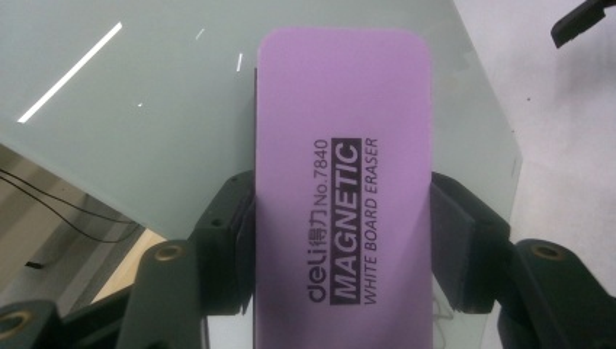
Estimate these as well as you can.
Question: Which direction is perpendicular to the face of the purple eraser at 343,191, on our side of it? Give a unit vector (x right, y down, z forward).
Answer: [0.07, -0.04, -1.00]

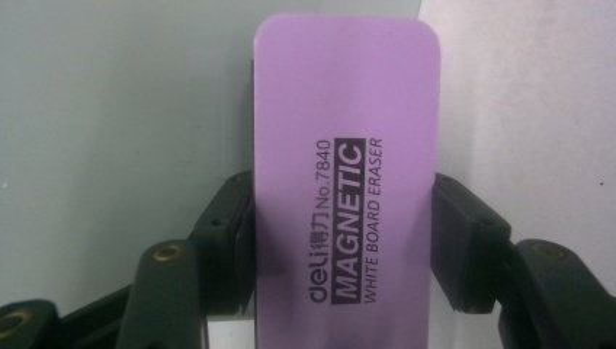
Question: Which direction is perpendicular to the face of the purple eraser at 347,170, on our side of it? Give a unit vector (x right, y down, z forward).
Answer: [0.01, 0.10, -1.00]

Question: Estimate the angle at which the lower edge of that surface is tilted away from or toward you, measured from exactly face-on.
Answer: 5 degrees away

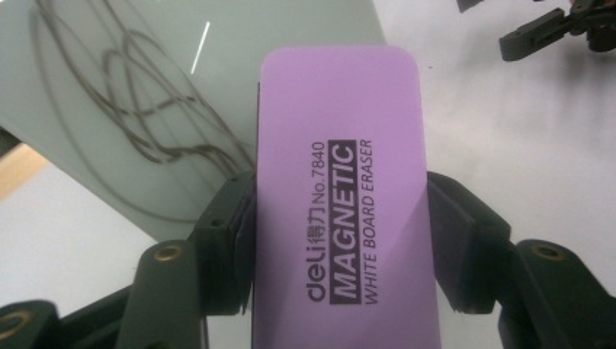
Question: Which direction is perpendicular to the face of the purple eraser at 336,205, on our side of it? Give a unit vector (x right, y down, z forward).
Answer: [0.01, -0.16, -0.99]

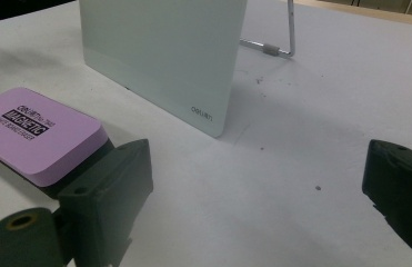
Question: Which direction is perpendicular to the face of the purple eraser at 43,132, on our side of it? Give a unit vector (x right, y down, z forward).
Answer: [-0.14, -0.70, -0.70]

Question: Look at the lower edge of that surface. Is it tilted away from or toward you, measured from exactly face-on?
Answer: Toward

